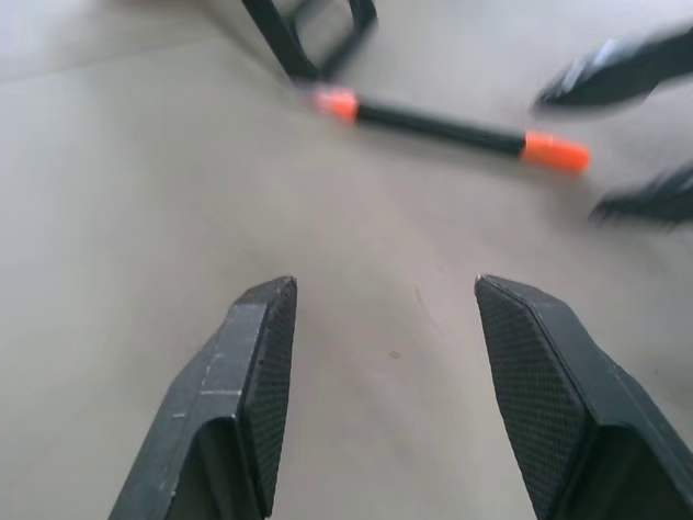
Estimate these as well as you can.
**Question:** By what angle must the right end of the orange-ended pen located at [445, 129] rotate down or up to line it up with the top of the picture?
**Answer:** Turn it up by 13°.

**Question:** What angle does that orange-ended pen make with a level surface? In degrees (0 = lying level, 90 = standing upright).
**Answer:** 1°.

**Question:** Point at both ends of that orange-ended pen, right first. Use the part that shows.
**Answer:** [589, 162] and [312, 99]

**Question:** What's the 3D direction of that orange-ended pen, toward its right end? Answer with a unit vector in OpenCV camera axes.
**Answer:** [0.98, 0.22, 0.00]

